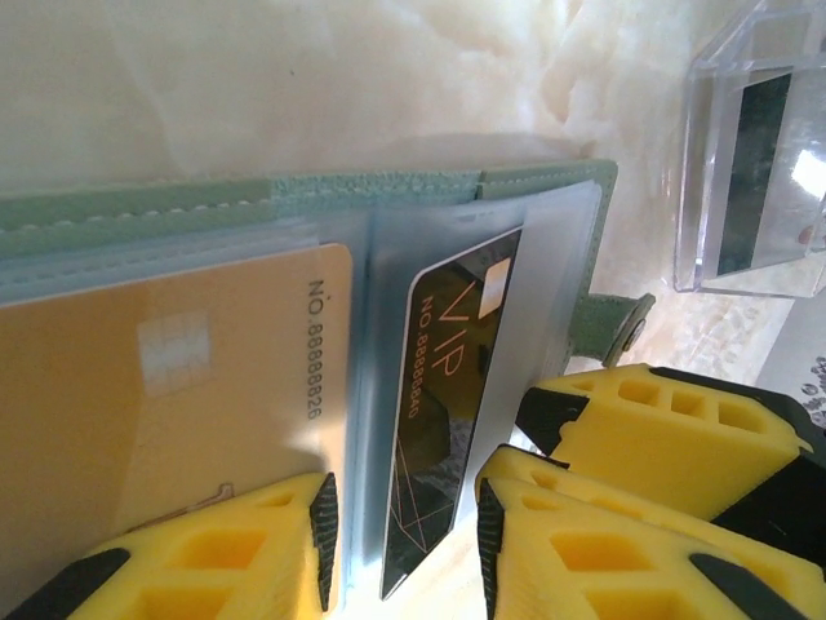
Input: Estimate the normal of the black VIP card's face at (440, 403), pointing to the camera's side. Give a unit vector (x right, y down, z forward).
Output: (0.74, 0.36, -0.57)
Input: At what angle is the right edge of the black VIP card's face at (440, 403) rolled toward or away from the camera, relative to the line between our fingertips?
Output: Away by 47 deg.
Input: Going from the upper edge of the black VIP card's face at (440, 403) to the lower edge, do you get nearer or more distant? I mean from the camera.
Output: More distant.
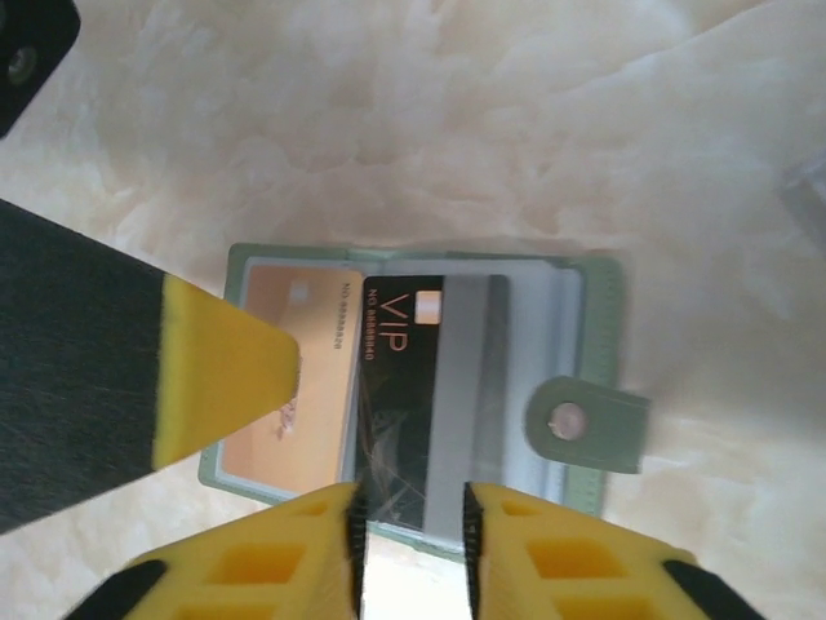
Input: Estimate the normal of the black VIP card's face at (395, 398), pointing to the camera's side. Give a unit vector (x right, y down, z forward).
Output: (-0.41, -0.10, -0.91)
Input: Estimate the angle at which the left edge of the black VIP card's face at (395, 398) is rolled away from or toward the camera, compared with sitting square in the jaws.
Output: Away by 24 deg.
